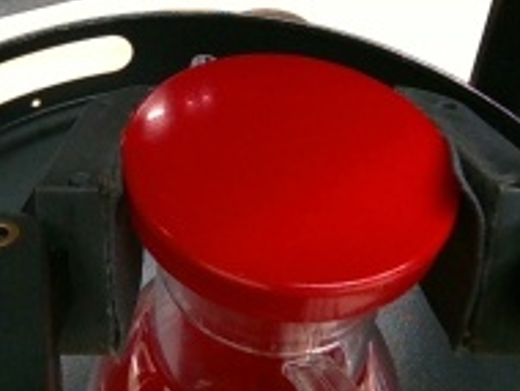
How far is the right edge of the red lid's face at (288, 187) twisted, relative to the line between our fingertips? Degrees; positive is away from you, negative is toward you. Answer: 3
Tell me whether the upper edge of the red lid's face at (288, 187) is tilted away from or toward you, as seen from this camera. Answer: away from me
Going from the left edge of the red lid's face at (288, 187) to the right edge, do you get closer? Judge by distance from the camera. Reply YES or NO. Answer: NO
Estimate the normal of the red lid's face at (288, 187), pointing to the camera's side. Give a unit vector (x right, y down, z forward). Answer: [0.09, -0.69, -0.71]
